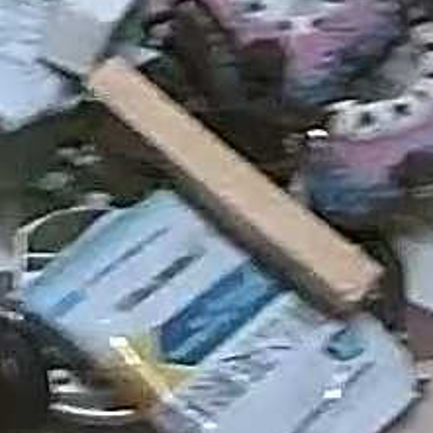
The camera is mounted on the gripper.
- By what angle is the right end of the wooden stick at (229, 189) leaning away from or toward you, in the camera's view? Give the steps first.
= Ends: right (368, 305); left (94, 67)
Axis, left to right (right, down, forward): [0.73, 0.67, -0.13]
Result: toward by 8 degrees
